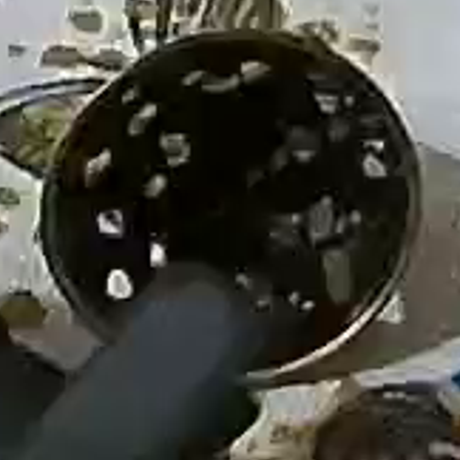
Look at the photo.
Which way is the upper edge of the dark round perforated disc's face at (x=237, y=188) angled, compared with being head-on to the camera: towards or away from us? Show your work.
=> Normal (right, down, forward): x=0.13, y=0.33, z=-0.93
Result: towards us
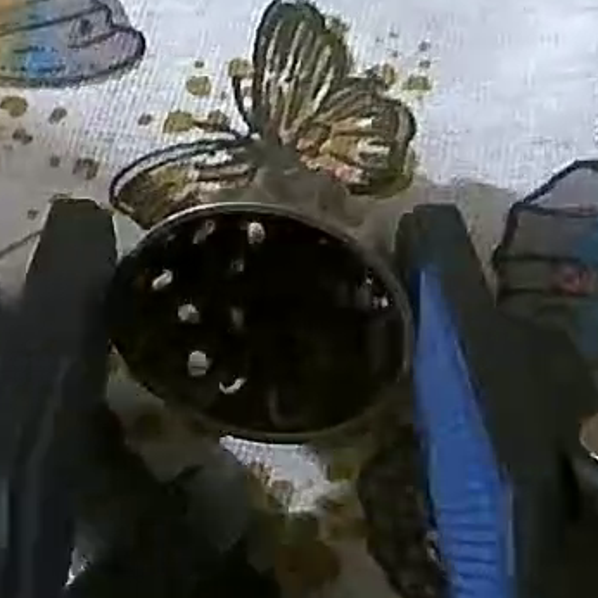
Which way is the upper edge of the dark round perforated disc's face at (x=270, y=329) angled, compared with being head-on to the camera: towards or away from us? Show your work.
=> Normal (right, down, forward): x=-0.07, y=0.28, z=-0.96
Result: towards us
